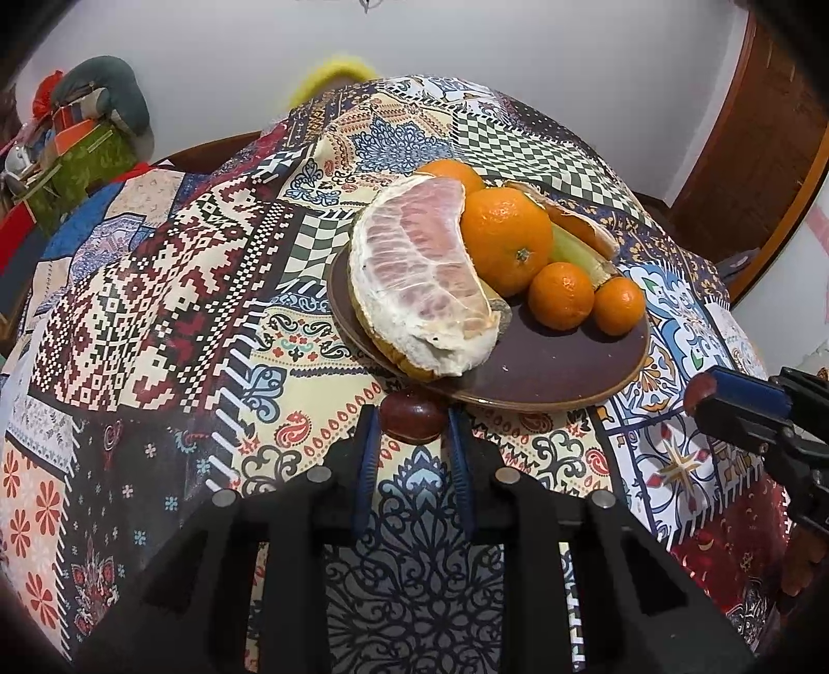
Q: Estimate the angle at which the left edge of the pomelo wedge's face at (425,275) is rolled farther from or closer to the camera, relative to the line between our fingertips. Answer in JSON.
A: {"direction": "closer", "degrees": 2}
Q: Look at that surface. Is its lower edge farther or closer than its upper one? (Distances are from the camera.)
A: closer
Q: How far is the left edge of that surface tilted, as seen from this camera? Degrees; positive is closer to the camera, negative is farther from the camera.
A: 6
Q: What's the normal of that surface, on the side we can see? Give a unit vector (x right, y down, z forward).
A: (0.05, -0.51, -0.86)
